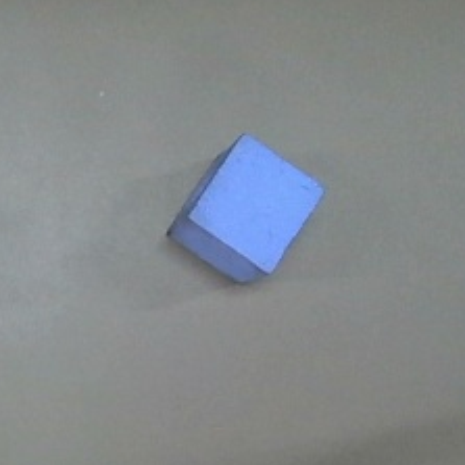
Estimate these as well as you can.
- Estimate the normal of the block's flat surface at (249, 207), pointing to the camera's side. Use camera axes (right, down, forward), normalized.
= x=0.27, y=-0.15, z=-0.95
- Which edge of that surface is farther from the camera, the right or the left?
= right
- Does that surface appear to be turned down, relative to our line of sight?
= no
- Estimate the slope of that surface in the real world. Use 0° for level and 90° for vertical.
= 1°
